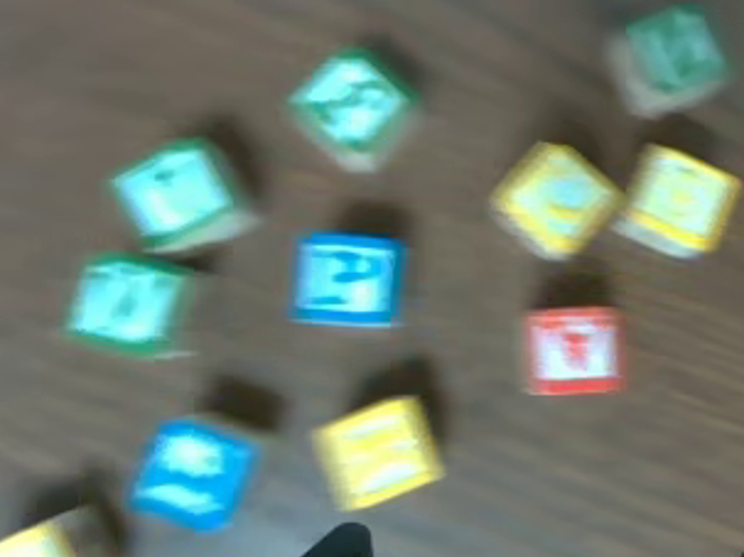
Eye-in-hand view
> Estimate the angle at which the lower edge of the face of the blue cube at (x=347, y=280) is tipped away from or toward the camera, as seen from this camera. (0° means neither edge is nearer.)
toward by 4°
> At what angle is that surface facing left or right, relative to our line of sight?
left by 8°
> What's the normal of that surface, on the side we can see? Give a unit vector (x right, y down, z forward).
[-0.10, -0.07, -0.99]
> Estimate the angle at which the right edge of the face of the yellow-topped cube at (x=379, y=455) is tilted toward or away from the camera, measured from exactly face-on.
toward by 5°
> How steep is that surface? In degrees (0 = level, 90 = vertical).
3°
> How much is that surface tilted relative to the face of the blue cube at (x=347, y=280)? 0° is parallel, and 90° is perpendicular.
2°
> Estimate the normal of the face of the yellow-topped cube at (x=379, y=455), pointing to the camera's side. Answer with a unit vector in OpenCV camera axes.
[-0.09, -0.05, -0.99]
